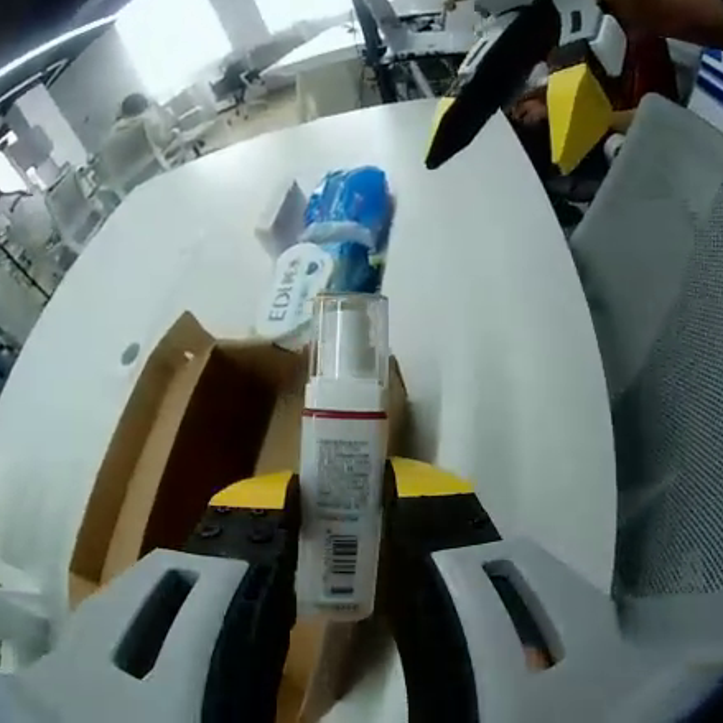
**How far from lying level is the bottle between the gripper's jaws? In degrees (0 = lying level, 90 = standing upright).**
19°

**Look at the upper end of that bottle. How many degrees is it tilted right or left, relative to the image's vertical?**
right by 3°

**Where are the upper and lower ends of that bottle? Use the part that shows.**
[352, 294] and [334, 619]

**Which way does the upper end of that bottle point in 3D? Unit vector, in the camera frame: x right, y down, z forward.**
[0.03, -0.98, 0.18]

